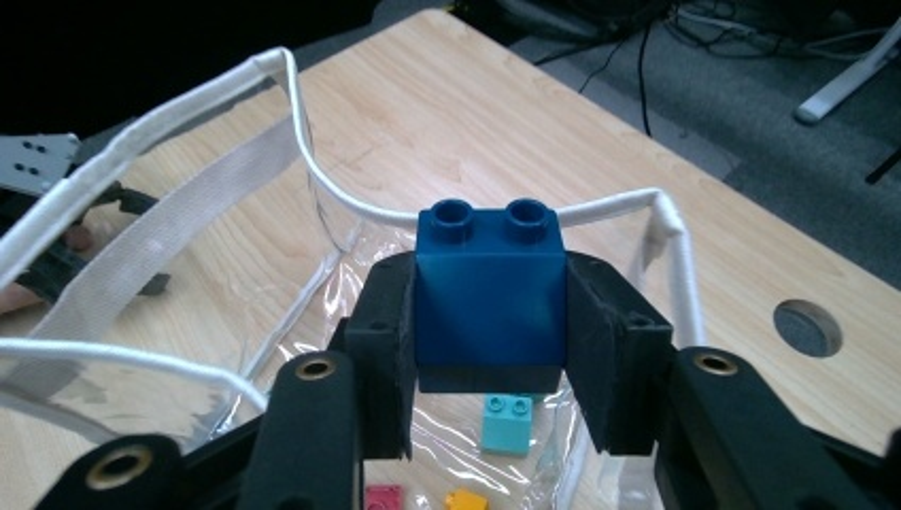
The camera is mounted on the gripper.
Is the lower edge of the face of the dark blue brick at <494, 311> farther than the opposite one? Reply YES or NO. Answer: YES
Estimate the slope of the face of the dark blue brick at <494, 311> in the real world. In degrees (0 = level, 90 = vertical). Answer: 39 degrees
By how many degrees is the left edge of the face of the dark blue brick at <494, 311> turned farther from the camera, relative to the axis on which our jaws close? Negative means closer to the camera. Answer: 2
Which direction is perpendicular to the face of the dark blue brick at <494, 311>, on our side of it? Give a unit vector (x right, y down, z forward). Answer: [-0.03, 0.11, -0.99]
